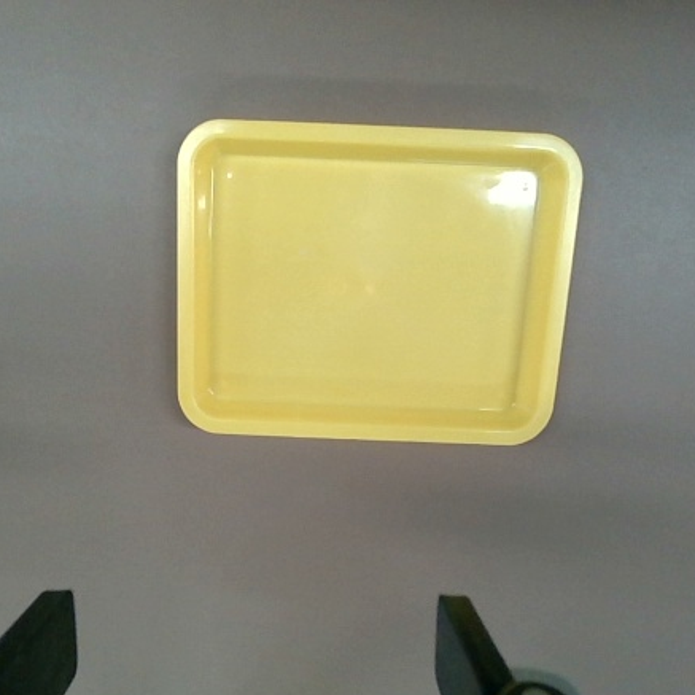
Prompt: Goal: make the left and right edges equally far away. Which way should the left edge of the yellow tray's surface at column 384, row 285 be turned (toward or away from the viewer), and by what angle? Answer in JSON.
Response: {"turn": "away", "degrees": 7}

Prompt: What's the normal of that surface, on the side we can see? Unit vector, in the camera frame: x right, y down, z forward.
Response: (0.06, 0.15, -0.99)

